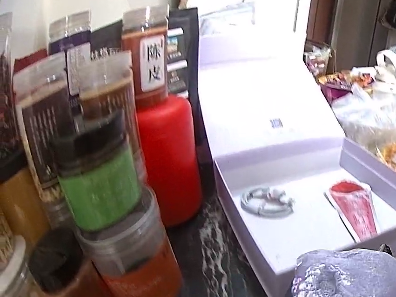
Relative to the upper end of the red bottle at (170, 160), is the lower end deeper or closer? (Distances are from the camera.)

deeper

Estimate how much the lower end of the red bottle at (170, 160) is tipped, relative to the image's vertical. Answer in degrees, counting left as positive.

-10

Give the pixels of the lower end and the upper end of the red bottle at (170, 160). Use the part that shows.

(184, 222) and (162, 97)

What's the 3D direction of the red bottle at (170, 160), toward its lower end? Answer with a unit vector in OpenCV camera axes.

(0.15, 0.93, 0.34)

